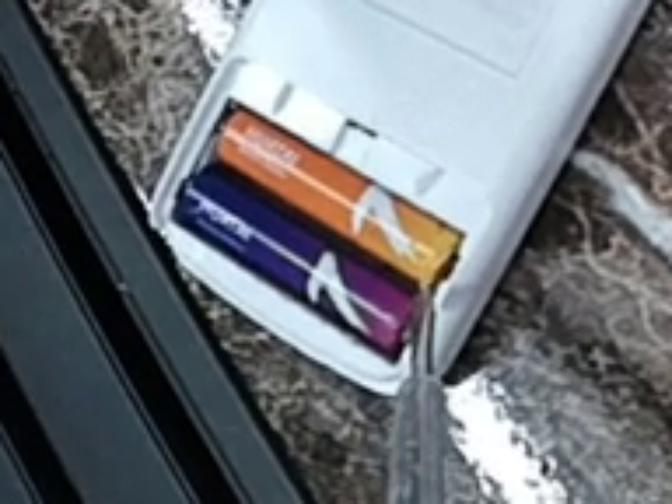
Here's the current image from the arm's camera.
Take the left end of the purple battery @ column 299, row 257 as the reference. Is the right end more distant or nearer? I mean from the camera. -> nearer
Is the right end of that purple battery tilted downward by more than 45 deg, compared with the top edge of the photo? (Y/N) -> N
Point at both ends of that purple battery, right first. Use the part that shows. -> column 415, row 328 and column 183, row 186
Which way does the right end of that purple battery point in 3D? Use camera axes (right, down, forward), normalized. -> [0.80, 0.48, -0.37]
